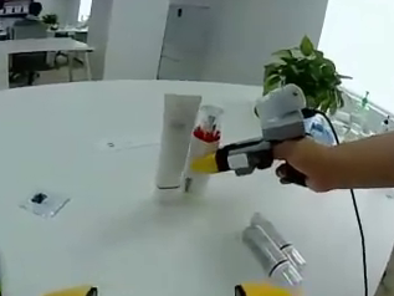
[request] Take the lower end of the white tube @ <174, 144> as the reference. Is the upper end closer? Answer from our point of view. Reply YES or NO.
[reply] YES
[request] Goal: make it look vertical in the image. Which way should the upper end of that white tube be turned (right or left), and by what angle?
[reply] turn it left by 10°
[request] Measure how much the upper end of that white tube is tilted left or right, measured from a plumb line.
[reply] left by 1°
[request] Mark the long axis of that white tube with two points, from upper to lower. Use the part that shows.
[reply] <184, 93> and <165, 196>
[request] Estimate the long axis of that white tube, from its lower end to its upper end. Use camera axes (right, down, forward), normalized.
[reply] [0.20, -0.89, -0.40]
